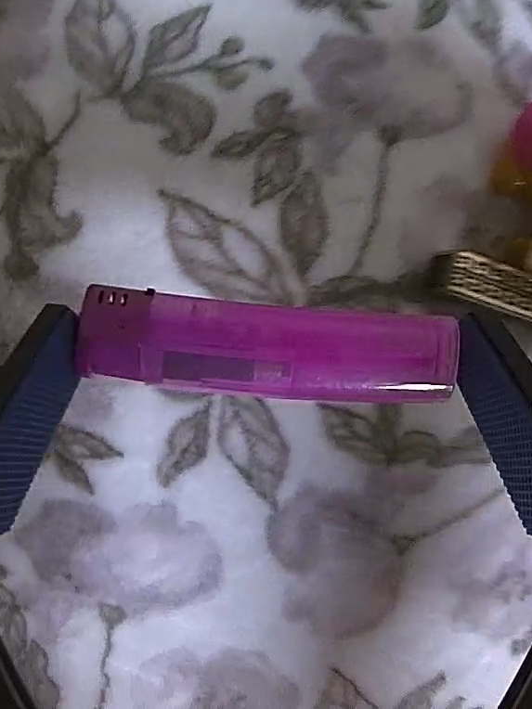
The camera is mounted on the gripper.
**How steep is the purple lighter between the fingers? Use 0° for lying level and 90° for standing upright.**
2°

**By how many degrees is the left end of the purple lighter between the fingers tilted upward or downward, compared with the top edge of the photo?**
Up by 6°

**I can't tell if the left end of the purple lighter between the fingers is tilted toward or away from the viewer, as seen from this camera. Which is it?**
Toward

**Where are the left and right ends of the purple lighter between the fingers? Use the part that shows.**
(76, 327) and (459, 366)

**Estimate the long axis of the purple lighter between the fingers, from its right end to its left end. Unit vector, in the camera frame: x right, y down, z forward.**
[-0.99, -0.10, -0.12]

